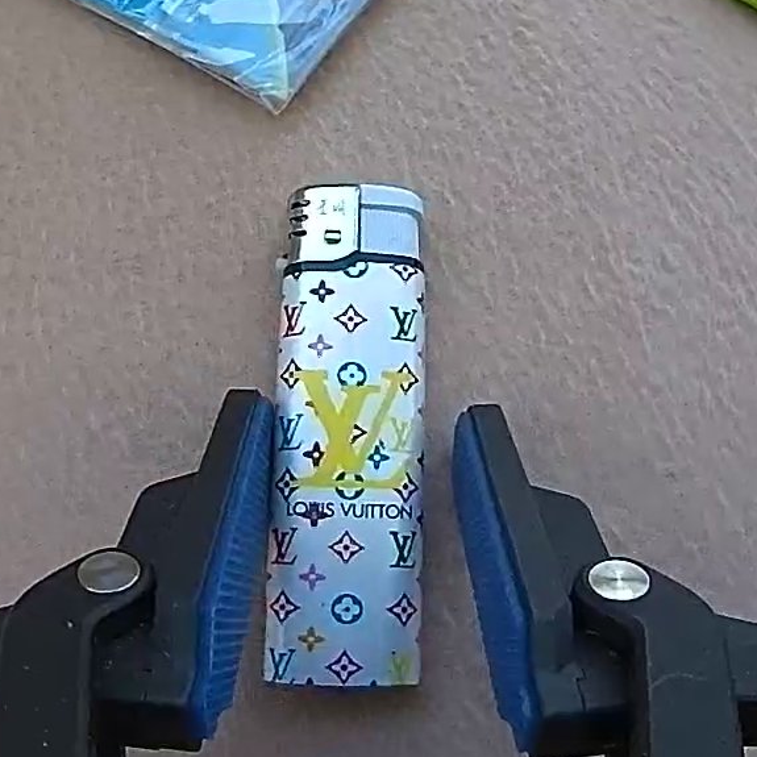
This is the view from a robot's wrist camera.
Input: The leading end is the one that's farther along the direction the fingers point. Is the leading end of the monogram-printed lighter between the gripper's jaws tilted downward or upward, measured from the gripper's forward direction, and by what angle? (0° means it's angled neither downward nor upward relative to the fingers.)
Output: 48° up
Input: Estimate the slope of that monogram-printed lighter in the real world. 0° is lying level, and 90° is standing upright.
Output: 2°
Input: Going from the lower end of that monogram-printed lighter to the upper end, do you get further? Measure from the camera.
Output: yes
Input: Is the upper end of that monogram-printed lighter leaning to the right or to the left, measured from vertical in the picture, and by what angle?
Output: 2° right
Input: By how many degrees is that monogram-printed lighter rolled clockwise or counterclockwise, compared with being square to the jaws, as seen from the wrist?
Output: 2° CW
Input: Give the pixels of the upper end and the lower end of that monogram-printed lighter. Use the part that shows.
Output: 357,184 and 339,687
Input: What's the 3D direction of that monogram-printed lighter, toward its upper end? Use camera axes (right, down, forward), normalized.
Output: x=0.02, y=-0.97, z=0.25
